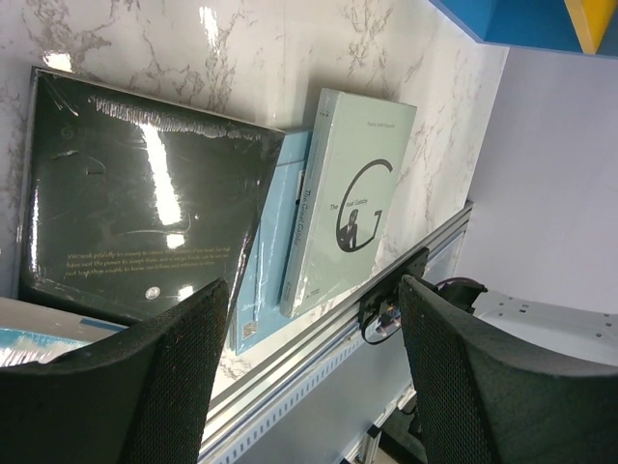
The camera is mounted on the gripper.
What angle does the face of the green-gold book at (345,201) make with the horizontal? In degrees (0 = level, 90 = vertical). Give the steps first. Normal (right, down, forward): (0.74, 0.38, -0.55)
Up: (0.73, 0.38, -0.57)
Result: 1°
